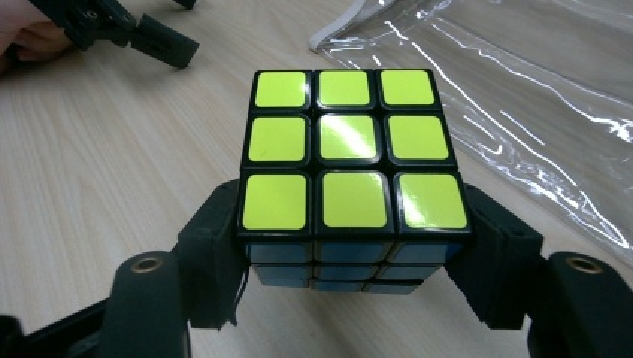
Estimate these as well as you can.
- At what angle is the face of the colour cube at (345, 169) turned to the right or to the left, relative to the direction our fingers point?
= 1° left.
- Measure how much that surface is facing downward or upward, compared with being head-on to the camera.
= 29° up.
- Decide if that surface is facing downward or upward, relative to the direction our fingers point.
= Up.
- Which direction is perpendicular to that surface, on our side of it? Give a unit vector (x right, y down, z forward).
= [-0.01, -0.46, -0.89]
